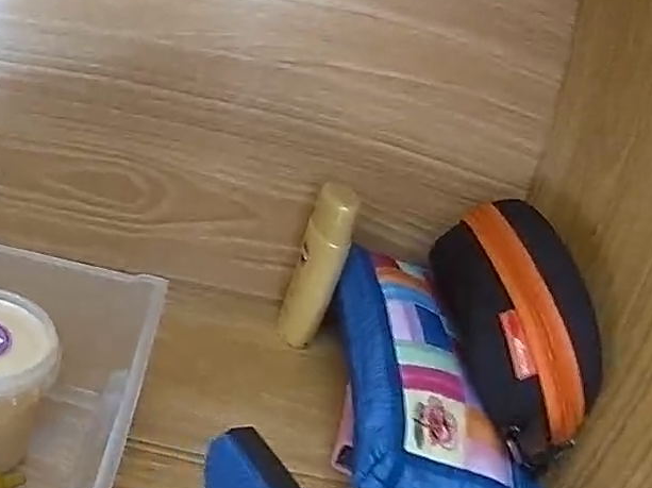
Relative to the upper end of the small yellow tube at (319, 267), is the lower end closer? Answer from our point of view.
no
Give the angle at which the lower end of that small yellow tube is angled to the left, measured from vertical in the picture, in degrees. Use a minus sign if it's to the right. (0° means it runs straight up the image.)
19
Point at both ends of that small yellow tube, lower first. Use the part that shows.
(290, 346) and (344, 186)
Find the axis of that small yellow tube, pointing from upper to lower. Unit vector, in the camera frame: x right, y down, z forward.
x=-0.30, y=0.86, z=0.41
